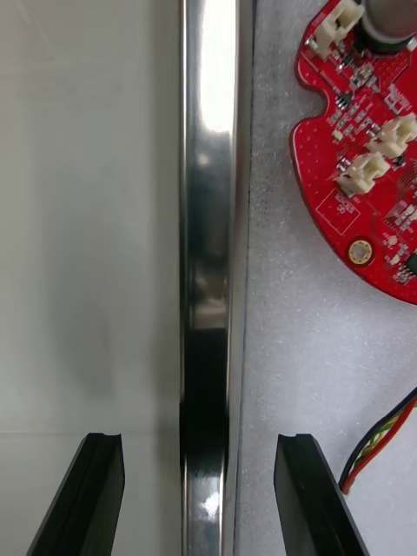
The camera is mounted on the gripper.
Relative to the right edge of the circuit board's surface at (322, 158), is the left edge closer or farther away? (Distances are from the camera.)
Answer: Closer
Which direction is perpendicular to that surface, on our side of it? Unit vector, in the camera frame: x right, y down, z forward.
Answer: (0.13, 0.14, -0.98)
